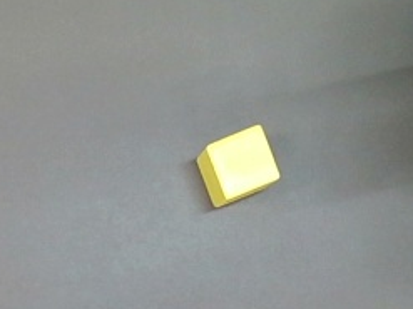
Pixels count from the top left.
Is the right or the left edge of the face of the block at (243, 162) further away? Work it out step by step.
Normal (right, down, forward): (0.20, -0.19, -0.96)
Result: Right.
